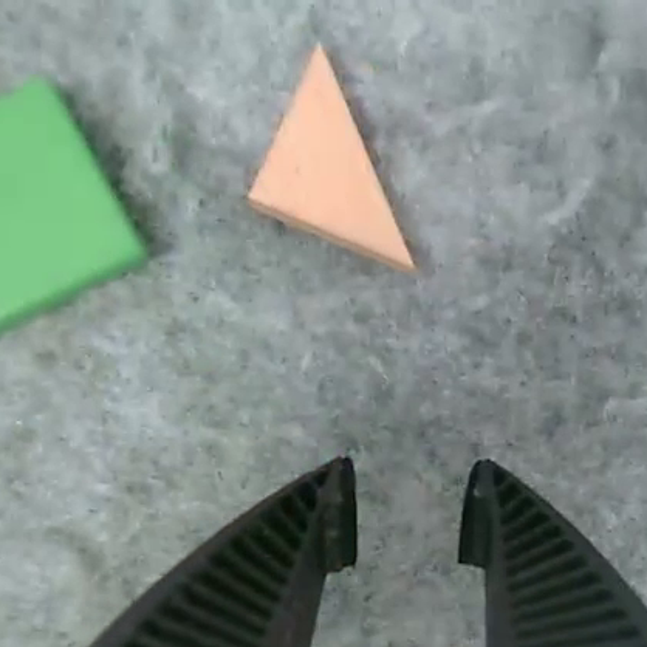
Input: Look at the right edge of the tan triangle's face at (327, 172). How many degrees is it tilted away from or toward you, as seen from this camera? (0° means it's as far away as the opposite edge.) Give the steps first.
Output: Normal (right, down, forward): [0.04, -0.04, -1.00]
Result: 3° away from me.
